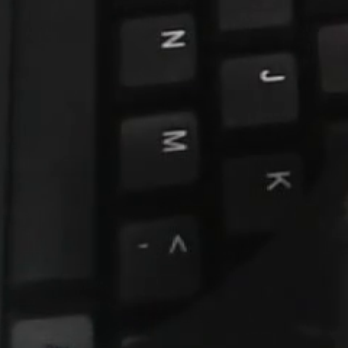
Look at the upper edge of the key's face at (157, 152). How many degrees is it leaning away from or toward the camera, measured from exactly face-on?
4 deg away.
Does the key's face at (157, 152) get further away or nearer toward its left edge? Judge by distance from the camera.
Further away.
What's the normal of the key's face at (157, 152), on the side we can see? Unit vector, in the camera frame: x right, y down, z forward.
x=-0.27, y=-0.05, z=-0.96
